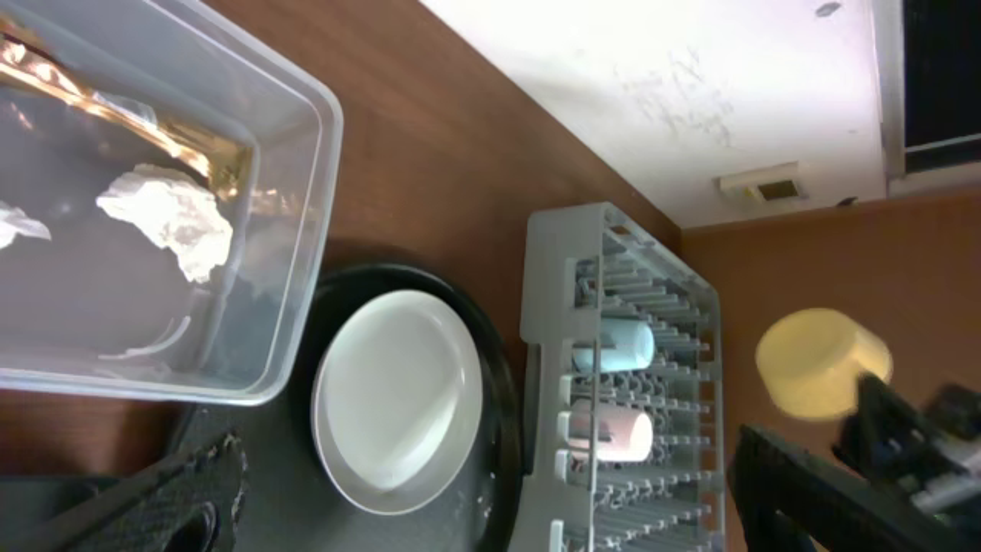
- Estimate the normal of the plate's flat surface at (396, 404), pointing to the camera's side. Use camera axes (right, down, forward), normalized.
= (0.77, -0.07, -0.64)
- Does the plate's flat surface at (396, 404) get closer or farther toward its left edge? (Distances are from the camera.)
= closer
